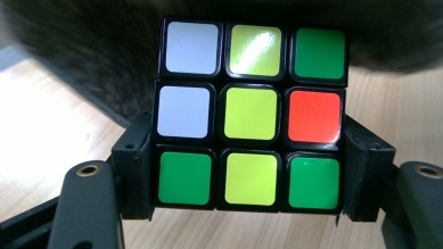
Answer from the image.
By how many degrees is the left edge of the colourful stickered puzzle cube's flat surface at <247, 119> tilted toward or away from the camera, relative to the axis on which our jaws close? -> 1° away.
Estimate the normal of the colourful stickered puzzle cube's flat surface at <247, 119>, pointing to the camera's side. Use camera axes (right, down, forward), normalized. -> x=0.01, y=0.03, z=-1.00
